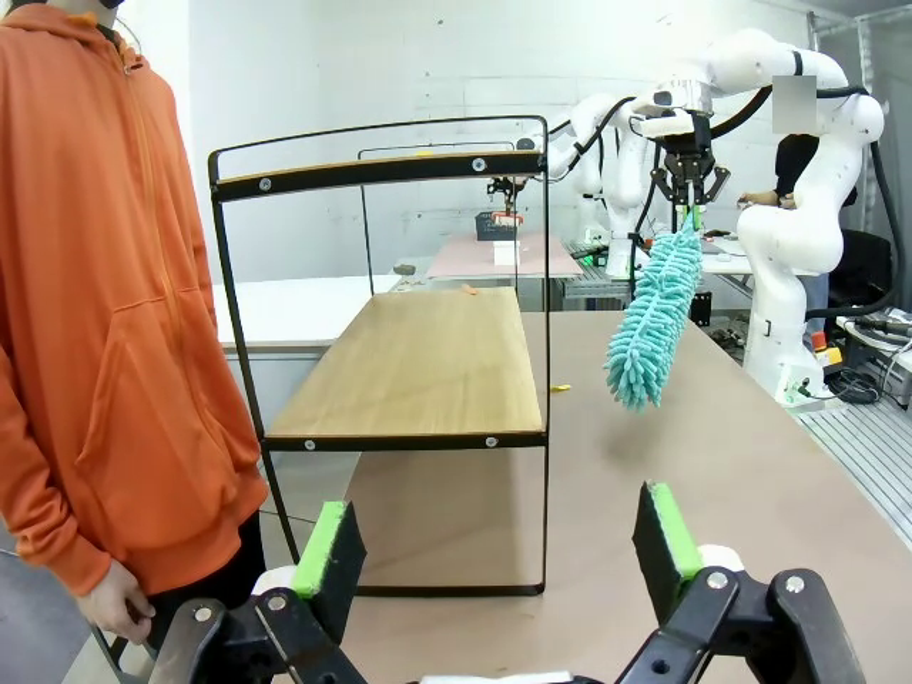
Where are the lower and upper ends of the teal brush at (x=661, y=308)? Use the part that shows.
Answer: (x=624, y=406) and (x=694, y=209)
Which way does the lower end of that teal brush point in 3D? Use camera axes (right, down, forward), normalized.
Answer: (-0.48, 0.75, -0.46)
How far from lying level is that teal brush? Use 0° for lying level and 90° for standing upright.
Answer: 31 deg
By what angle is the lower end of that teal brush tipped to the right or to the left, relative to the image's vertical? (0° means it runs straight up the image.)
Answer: left by 19 deg
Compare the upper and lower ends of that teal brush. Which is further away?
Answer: upper
